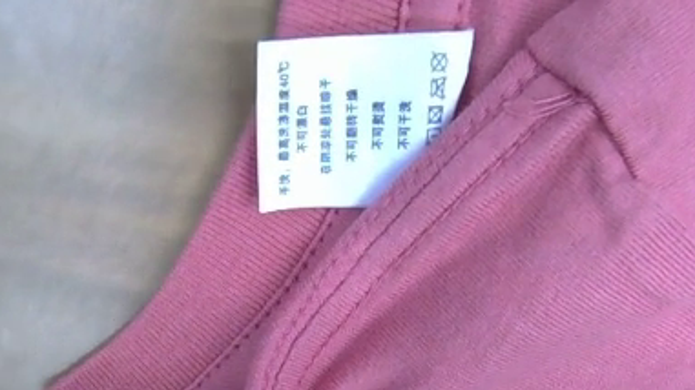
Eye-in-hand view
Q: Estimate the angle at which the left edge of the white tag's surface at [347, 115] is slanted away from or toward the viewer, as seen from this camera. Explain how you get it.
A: Normal (right, down, forward): (0.19, 0.12, -0.97)
Result: 11 degrees toward.
